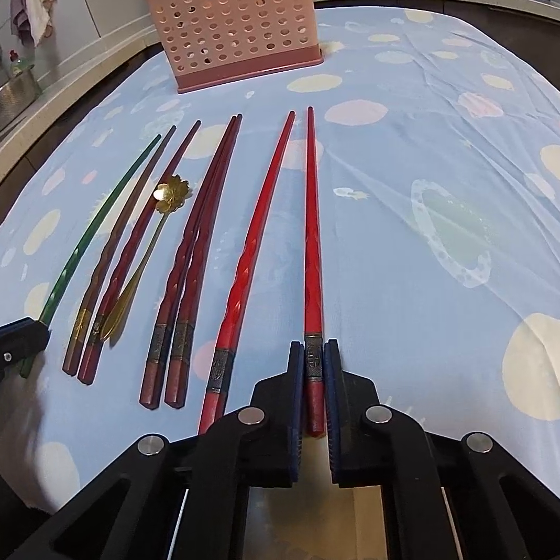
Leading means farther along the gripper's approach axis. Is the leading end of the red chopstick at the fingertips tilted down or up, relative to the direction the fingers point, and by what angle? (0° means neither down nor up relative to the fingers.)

39° up

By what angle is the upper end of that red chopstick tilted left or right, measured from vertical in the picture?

1° left

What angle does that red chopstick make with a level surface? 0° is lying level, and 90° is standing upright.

2°

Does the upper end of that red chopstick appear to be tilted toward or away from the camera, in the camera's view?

away

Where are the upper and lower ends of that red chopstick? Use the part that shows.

310,107 and 316,437

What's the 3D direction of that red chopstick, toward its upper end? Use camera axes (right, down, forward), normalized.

x=0.04, y=-0.82, z=0.57

